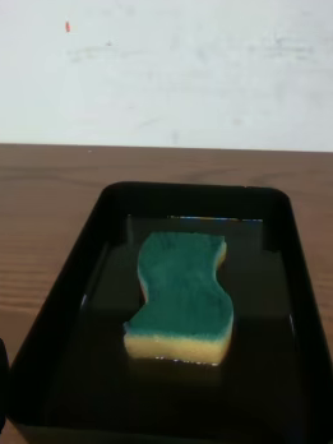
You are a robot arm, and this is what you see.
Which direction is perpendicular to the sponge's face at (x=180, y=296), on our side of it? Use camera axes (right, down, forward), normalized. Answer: [-0.02, -0.82, -0.57]
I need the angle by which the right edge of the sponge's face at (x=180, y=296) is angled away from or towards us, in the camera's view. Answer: 0°
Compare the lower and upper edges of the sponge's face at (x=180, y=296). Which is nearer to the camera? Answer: lower
